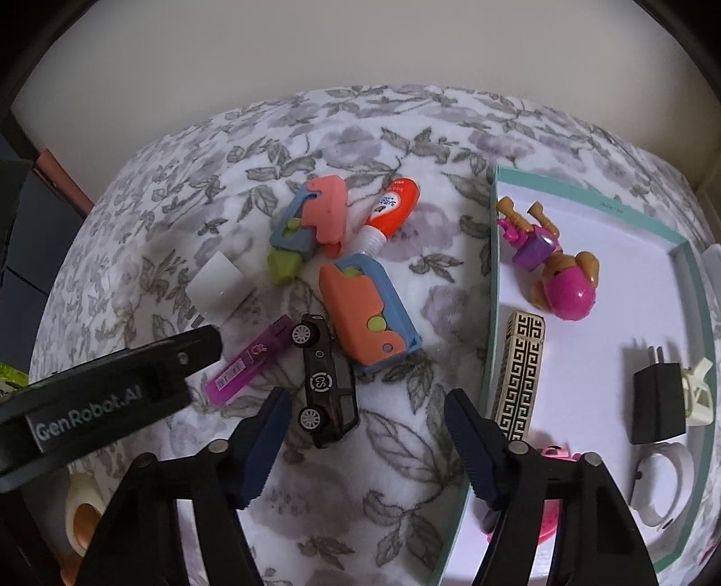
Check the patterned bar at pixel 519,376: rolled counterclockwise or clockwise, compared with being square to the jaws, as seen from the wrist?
Clockwise
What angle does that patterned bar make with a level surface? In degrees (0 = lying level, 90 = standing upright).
1 deg
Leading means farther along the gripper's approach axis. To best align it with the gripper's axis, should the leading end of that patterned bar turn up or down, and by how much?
Turn it down by 56 deg
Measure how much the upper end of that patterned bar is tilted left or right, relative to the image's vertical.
Right by 7 deg
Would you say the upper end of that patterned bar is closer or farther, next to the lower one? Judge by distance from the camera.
Farther
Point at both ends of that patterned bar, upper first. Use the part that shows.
524,311 and 508,440
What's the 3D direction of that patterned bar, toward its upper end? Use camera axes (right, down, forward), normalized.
(0.27, -0.88, 0.40)
